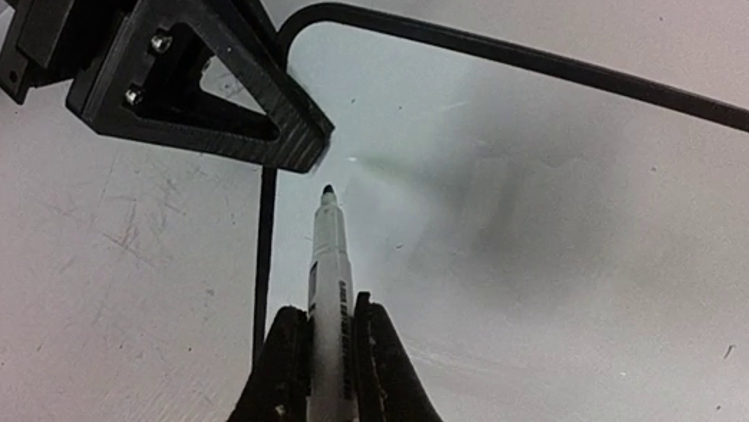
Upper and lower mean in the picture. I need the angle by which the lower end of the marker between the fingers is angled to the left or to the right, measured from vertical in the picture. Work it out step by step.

Ends: lower x=332, y=421; upper x=329, y=185
Result: Right by 1°

